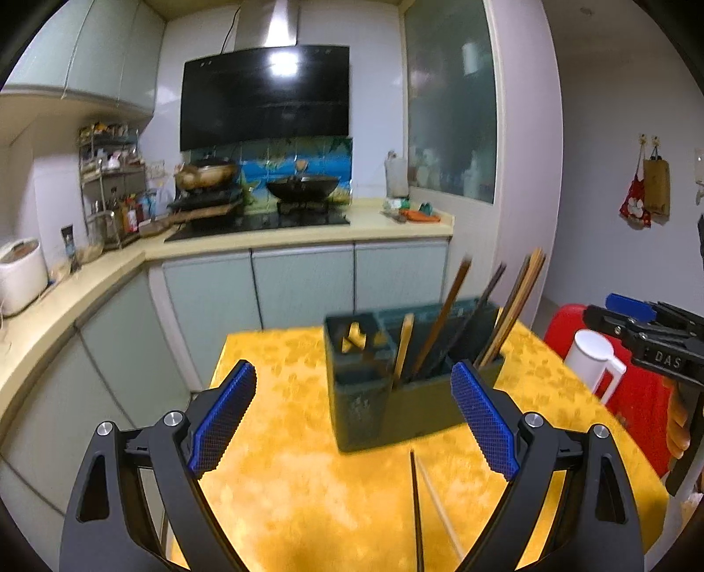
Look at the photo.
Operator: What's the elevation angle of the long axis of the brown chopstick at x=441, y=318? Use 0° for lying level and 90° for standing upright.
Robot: 73 degrees
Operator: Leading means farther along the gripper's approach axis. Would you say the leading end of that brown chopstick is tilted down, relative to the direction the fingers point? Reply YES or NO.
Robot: YES
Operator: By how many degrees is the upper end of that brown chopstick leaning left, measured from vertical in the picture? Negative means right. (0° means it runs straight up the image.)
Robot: -26
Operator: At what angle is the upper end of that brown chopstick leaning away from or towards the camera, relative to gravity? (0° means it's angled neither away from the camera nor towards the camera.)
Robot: towards the camera by 12 degrees
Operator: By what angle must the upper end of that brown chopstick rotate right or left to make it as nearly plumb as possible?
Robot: turn it left by 12 degrees
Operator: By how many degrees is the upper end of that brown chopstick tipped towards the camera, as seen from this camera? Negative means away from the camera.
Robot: 44
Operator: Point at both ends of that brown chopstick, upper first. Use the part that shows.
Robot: x=468, y=258 and x=410, y=377
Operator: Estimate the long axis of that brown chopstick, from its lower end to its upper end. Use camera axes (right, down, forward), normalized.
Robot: (0.11, -0.76, -0.64)
